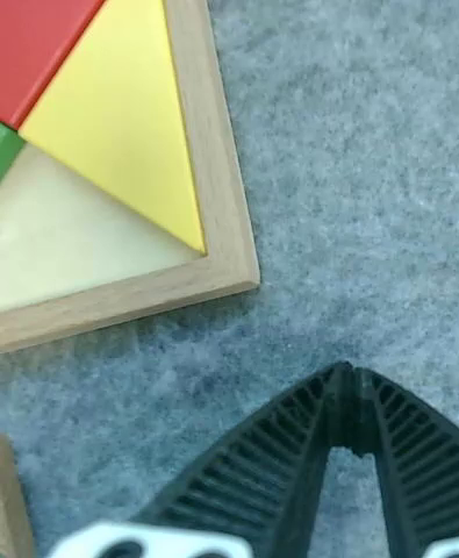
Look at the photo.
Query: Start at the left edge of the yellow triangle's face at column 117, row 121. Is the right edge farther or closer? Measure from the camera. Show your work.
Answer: Normal (right, down, forward): x=-0.37, y=-0.15, z=-0.91
Result: closer
